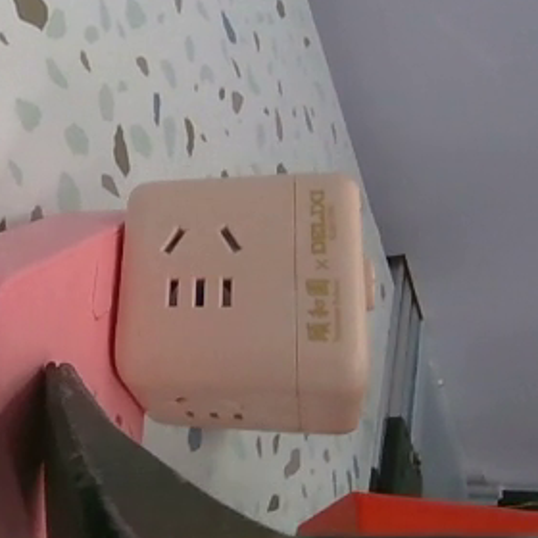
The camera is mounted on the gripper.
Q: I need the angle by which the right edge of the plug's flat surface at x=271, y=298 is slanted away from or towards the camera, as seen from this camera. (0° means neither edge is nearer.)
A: Towards by 2°.
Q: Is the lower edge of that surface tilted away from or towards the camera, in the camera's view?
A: Towards.
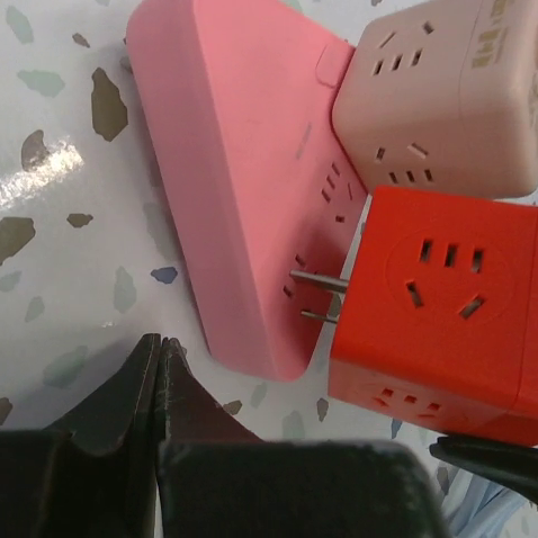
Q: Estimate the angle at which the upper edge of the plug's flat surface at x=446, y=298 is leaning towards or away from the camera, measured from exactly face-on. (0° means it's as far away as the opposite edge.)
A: Away by 24°.
